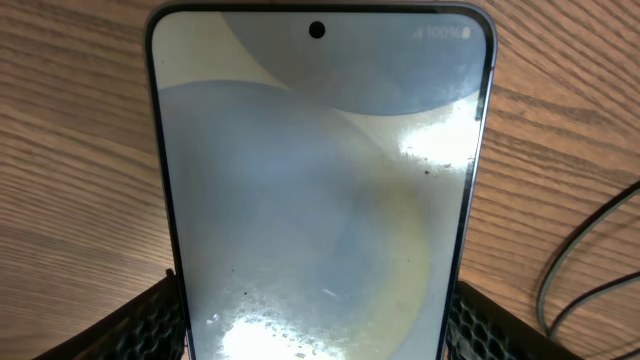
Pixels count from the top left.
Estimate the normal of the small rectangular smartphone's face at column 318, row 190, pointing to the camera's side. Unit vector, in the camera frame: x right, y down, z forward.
[-0.02, 0.32, -0.95]
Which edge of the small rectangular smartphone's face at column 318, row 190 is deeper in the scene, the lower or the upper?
The lower edge.
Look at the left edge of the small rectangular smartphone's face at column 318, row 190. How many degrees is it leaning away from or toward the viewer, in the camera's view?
2 deg away from the viewer.
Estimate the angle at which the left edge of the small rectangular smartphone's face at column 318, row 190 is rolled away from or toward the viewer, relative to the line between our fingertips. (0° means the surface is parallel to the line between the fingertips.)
1 deg away from the viewer.
